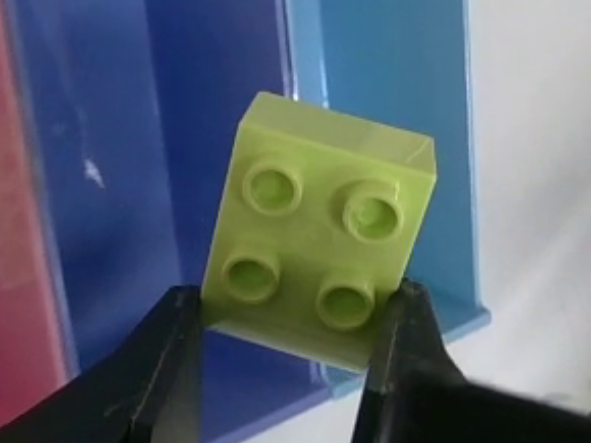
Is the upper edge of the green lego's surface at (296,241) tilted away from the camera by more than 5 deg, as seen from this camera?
No
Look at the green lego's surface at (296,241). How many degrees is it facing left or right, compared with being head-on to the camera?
9 deg left
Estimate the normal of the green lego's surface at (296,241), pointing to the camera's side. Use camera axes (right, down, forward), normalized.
x=-0.15, y=0.29, z=-0.94
